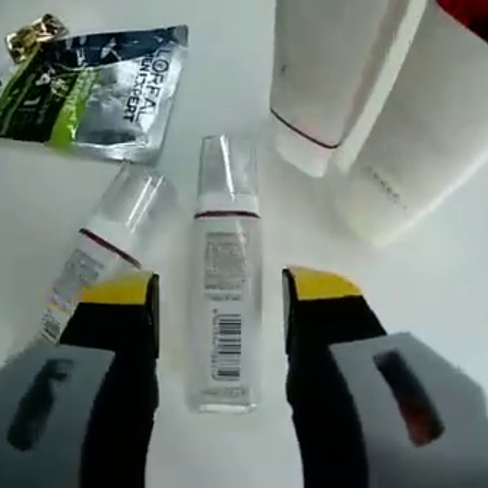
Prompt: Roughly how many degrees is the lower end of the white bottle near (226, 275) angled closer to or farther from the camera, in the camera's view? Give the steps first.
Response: Ends: lower (225, 411); upper (227, 136)
Axis, upper to lower (right, down, forward): x=0.02, y=0.96, z=-0.27
Result: 12° closer to the camera

